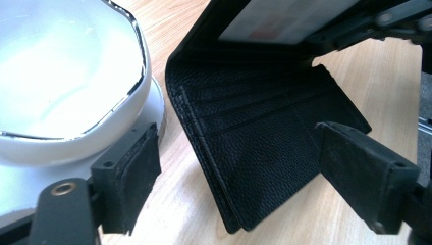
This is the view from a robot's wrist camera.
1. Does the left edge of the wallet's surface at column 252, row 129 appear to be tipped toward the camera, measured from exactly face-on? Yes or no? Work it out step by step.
Normal (right, down, forward): [0.43, -0.36, -0.82]
Result: Yes.
